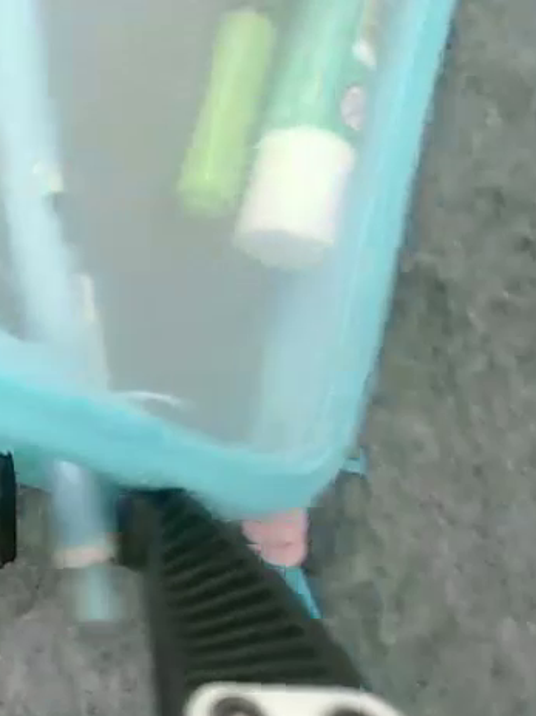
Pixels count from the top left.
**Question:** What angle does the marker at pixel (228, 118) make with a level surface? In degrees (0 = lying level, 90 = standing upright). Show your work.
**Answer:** Ends: lower (205, 215); upper (253, 11)
Axis, upper to lower (right, down, forward): (-0.23, 0.97, -0.02)
Up: (0.35, 0.05, -0.93)
Result: 0°

